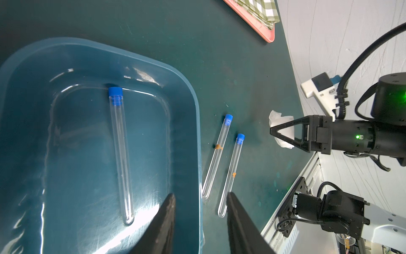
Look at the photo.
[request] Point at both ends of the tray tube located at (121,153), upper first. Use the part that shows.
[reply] (114,86) and (129,225)
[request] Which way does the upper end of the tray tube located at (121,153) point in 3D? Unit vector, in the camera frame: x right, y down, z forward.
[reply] x=-0.12, y=-0.99, z=-0.01
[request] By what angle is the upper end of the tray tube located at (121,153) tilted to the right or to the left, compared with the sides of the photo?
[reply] 6 degrees to the left
